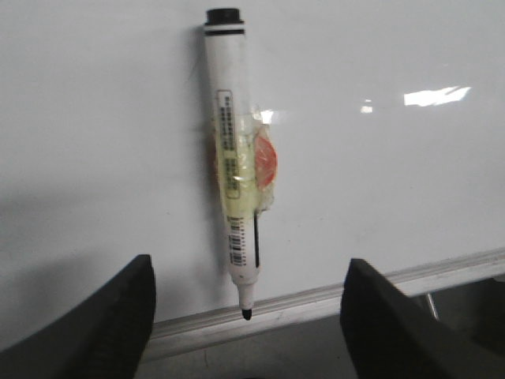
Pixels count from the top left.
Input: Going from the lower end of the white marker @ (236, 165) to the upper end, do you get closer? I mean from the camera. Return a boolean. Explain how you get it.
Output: Ends: upper (223, 8); lower (248, 319)
Axis, lower to upper (right, down, forward): [-0.06, -0.92, -0.38]
Result: true
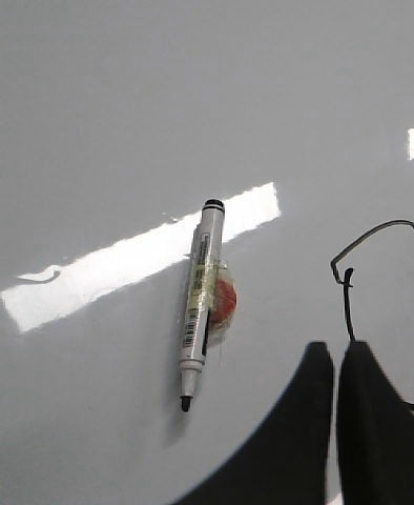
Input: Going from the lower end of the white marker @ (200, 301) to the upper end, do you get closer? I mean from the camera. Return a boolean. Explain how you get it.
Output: Ends: upper (214, 199); lower (184, 411)
Axis, lower to upper (right, down, forward): [0.11, -0.85, 0.52]
Result: false
